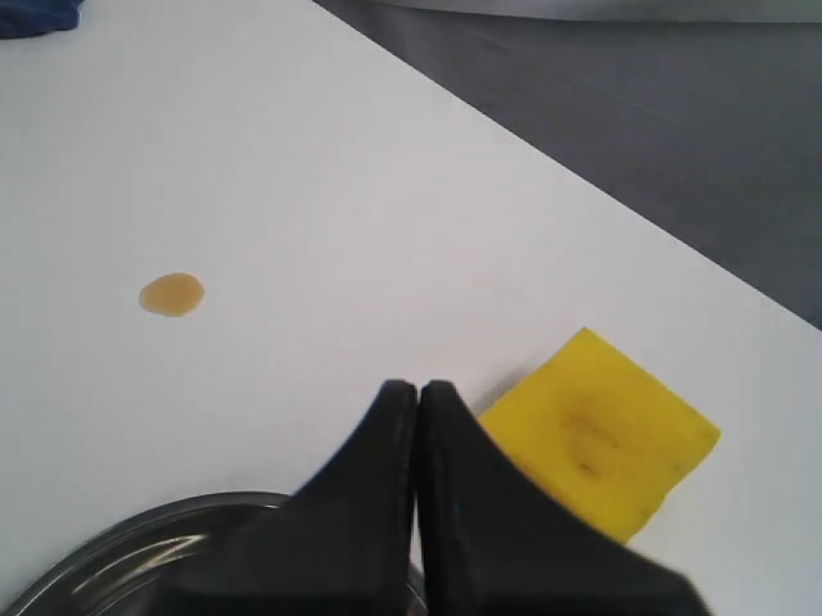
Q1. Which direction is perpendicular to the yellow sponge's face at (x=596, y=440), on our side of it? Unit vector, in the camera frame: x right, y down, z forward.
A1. x=0.18, y=-0.65, z=-0.74

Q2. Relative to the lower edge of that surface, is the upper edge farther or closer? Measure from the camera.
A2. farther

